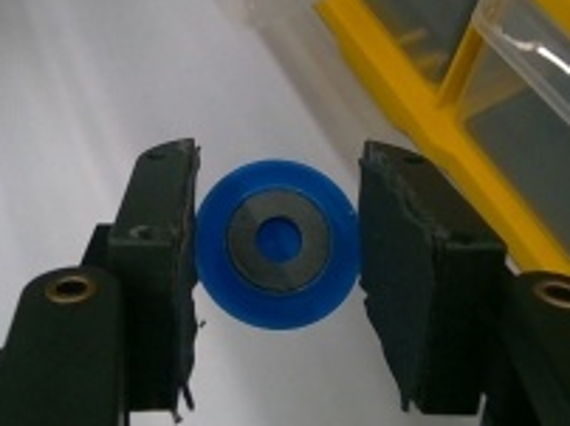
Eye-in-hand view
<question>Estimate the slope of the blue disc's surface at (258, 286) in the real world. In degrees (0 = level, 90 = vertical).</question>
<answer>20 degrees</answer>
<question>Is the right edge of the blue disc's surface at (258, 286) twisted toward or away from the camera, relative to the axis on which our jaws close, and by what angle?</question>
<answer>5 degrees toward</answer>
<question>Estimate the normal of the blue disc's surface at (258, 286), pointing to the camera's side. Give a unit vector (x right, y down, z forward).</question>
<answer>[0.03, -0.08, -1.00]</answer>
